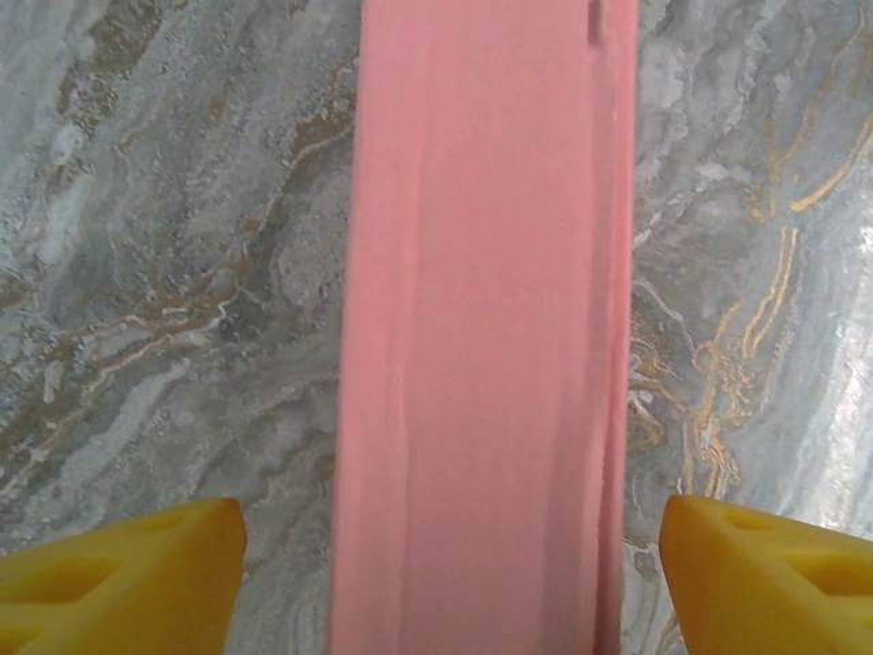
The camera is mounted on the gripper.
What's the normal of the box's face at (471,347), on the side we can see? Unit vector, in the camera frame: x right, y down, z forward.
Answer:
(-0.18, -0.06, -0.98)
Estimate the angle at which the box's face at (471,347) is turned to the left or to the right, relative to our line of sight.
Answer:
7 degrees left
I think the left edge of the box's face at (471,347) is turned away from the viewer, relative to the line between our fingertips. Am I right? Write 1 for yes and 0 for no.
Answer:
1
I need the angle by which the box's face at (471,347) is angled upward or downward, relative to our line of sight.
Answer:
2 degrees up
